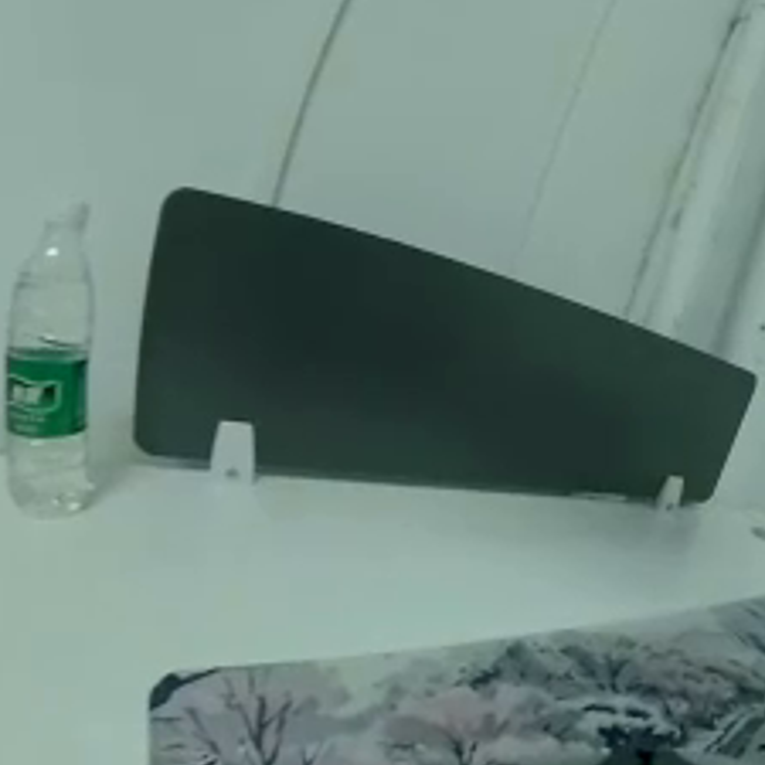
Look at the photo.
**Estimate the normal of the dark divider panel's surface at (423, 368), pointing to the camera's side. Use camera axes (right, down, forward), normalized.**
x=0.20, y=0.26, z=-0.95

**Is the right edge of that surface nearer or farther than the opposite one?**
farther

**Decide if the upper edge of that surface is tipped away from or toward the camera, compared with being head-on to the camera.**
toward

